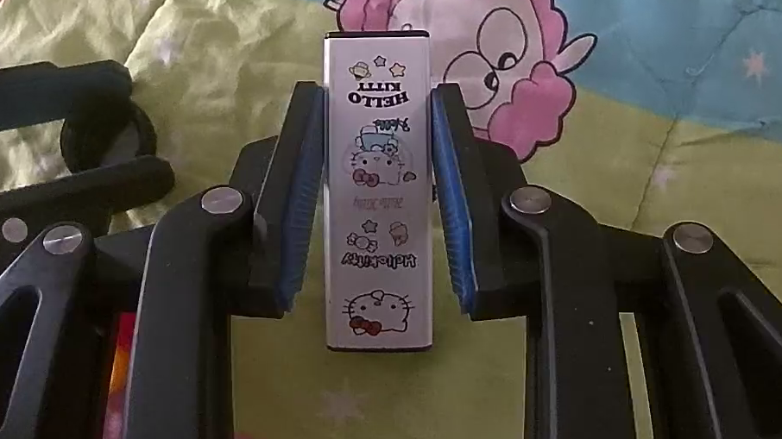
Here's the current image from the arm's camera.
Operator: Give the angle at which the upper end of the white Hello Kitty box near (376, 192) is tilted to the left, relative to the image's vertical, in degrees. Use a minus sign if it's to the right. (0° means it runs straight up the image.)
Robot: 1
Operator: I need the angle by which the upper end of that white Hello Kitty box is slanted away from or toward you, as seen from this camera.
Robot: 4° toward
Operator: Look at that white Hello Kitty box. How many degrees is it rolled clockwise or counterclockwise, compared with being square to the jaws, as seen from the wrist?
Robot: 1° CCW
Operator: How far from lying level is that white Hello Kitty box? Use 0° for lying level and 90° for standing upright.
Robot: 12°
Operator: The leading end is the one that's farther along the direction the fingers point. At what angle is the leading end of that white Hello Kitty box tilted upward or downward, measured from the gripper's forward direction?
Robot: 54° up
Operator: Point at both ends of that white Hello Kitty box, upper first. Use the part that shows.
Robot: (375, 31) and (378, 350)
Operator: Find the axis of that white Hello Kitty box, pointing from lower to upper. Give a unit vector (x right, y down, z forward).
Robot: x=-0.01, y=-0.99, z=-0.11
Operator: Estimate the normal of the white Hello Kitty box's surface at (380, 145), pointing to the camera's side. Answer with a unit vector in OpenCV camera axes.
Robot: x=-0.06, y=0.07, z=-1.00
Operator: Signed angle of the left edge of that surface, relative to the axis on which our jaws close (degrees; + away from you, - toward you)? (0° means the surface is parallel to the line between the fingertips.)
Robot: 5
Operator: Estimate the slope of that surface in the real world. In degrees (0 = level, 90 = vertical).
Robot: 10°
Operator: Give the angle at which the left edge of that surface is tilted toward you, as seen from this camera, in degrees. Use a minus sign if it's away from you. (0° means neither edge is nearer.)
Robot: -5
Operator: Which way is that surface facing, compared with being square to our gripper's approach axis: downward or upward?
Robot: up
